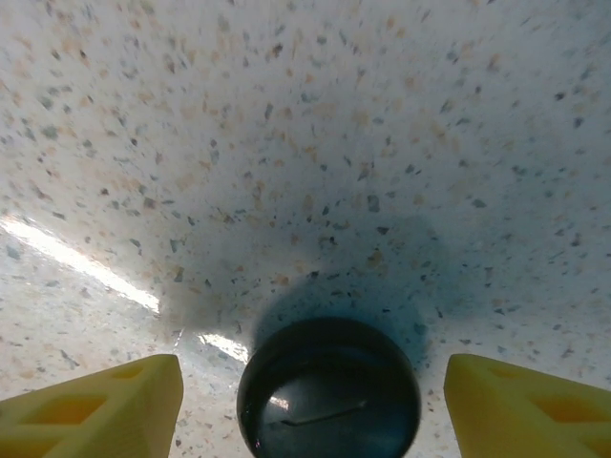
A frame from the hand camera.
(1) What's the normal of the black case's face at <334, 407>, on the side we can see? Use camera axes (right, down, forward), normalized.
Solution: [-0.01, 0.18, -0.98]
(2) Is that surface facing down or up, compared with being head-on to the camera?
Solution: down
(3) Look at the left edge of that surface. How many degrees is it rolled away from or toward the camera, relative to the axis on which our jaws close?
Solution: 0 deg
